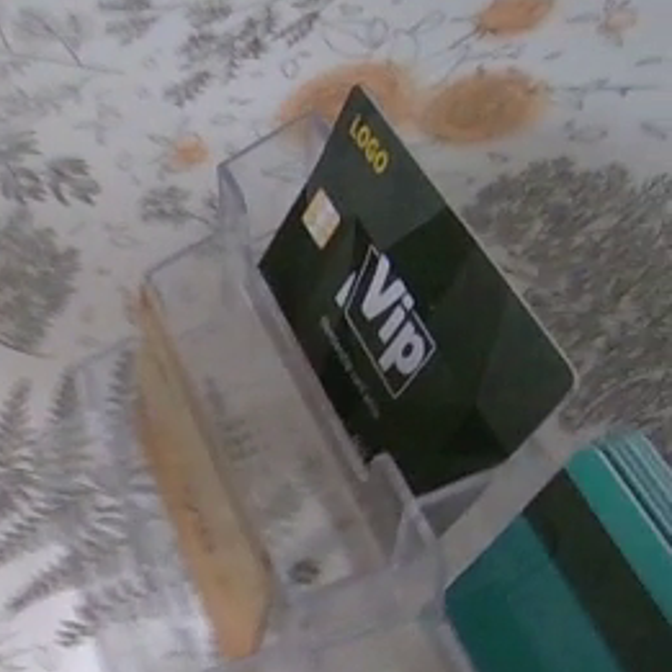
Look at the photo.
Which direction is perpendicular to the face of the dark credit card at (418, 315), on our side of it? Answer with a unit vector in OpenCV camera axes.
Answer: [-0.83, 0.00, -0.56]
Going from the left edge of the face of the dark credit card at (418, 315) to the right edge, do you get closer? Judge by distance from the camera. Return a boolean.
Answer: True
